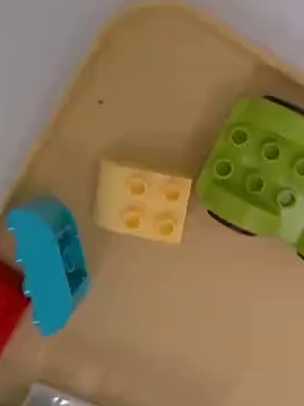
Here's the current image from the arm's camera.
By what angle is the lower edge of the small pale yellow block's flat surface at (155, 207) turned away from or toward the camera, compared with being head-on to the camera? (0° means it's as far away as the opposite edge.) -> away by 10 degrees
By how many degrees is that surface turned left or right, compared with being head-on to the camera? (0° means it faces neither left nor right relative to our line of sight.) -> left by 10 degrees
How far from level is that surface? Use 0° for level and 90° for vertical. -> 3 degrees
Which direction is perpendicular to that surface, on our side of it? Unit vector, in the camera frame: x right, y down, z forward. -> [-0.18, 0.17, -0.97]
